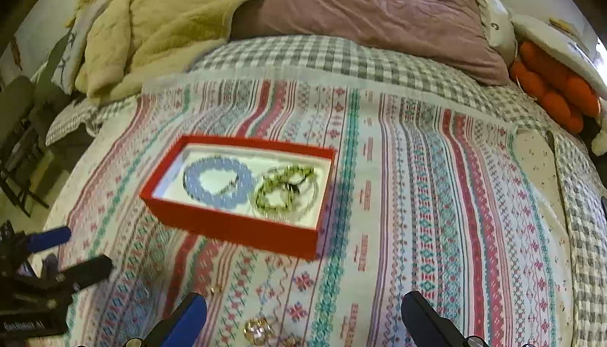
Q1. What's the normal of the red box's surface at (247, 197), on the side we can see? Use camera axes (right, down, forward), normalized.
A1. x=-0.03, y=-0.61, z=-0.79

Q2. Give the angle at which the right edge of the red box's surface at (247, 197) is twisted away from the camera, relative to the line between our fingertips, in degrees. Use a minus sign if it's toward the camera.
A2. -1

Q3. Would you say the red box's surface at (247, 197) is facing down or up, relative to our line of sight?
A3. up

